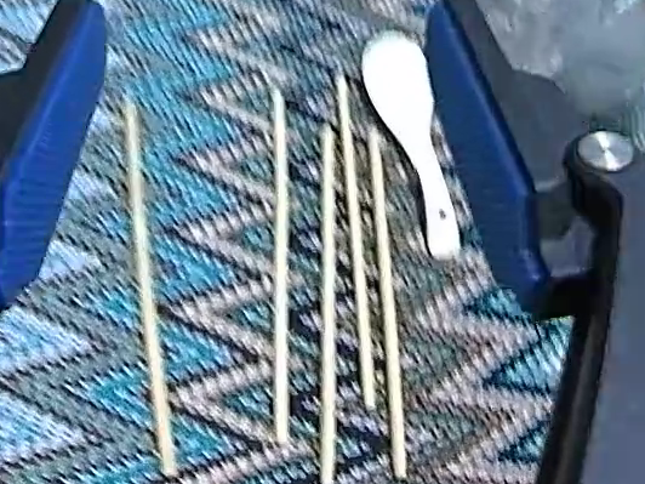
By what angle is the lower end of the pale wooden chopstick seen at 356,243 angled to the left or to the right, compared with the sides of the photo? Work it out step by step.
Ends: lower 370,411; upper 340,73
Result: 5 degrees right
